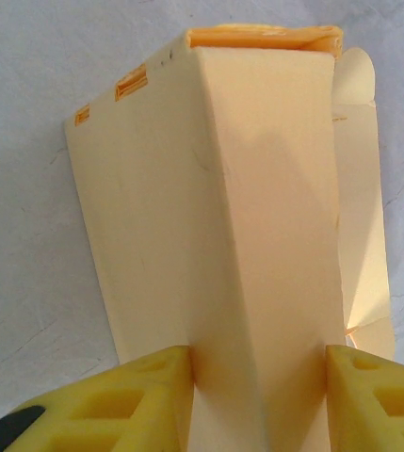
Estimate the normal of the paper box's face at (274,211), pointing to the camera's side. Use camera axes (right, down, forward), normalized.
x=0.48, y=0.07, z=-0.87
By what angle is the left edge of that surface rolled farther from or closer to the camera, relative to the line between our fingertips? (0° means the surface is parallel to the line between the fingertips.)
37 degrees closer to the camera
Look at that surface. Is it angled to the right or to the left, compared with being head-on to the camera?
To the right
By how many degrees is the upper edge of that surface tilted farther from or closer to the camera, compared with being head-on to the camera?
3 degrees closer to the camera
